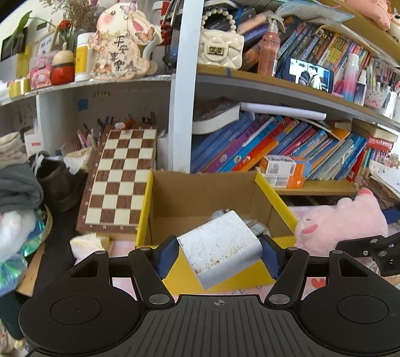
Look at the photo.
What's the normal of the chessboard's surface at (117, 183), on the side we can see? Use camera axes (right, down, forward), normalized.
x=0.08, y=-0.55, z=-0.83
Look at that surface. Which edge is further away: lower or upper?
The upper edge
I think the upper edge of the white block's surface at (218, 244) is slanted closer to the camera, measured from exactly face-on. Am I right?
No
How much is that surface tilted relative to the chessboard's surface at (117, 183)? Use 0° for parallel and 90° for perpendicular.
21°
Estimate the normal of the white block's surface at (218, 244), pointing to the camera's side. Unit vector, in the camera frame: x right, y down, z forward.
x=-0.17, y=-0.75, z=-0.64
